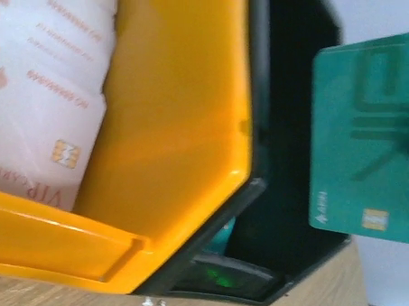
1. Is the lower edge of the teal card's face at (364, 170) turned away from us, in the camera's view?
Yes
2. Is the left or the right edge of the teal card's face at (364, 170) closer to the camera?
Right
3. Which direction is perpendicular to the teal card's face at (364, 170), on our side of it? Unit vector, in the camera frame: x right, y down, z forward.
(-0.51, 0.35, -0.79)
